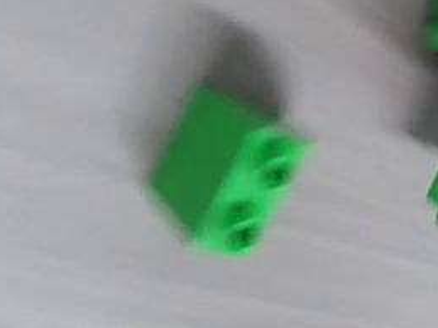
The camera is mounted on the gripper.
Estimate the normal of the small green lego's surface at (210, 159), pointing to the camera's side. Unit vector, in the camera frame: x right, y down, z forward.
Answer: x=-0.71, y=-0.25, z=-0.66
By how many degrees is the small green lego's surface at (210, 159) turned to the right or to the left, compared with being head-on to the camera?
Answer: to the left by 47°
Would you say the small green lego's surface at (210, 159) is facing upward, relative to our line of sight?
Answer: yes
